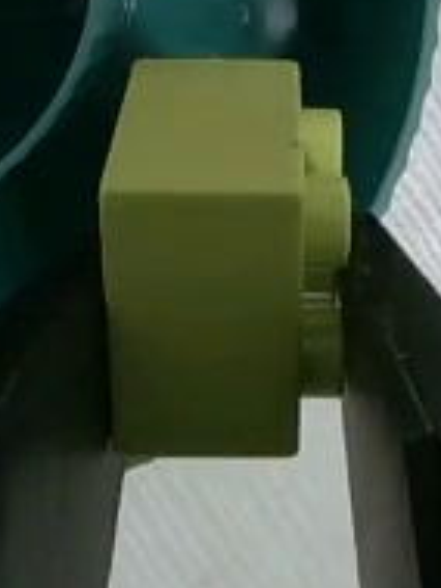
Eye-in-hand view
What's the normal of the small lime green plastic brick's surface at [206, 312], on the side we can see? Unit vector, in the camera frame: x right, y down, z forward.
x=0.03, y=0.49, z=-0.87
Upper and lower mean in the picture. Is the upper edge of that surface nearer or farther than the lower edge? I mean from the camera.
Nearer.
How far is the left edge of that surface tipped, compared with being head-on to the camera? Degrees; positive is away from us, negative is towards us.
-1
